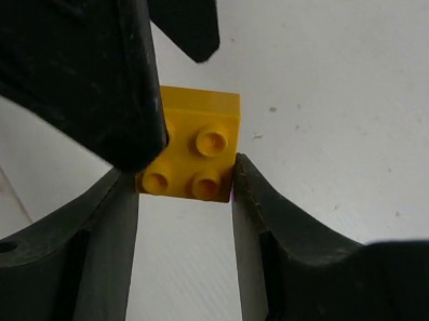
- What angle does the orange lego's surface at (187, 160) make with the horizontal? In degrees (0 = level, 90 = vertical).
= 36°
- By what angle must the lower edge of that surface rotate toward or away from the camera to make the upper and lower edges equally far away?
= turn it 26° toward the camera
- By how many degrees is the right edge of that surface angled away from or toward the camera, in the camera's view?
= 5° toward the camera
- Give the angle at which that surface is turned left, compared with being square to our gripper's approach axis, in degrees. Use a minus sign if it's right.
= 3
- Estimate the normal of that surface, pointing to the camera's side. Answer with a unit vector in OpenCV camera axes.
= x=-0.02, y=0.44, z=-0.90
